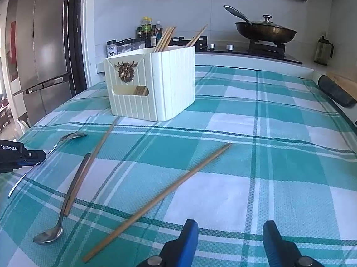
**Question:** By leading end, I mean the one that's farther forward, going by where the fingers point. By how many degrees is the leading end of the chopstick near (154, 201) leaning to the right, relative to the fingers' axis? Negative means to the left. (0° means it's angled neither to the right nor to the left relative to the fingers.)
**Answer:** 37

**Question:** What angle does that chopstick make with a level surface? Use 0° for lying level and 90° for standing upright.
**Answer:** 1 degree

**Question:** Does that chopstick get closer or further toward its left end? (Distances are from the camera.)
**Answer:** closer

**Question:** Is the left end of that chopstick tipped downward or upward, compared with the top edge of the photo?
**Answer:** downward

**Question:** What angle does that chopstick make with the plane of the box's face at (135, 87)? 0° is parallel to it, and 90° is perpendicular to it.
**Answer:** 72 degrees

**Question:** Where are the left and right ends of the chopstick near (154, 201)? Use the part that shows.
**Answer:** (83, 261) and (231, 143)

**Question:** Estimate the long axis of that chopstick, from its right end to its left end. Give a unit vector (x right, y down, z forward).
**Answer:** (-0.73, 0.39, -0.56)

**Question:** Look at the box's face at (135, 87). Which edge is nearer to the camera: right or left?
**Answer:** the right edge

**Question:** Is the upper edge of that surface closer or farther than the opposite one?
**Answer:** closer

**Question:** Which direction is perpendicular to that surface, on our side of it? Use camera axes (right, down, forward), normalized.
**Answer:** (-0.48, 0.48, -0.73)

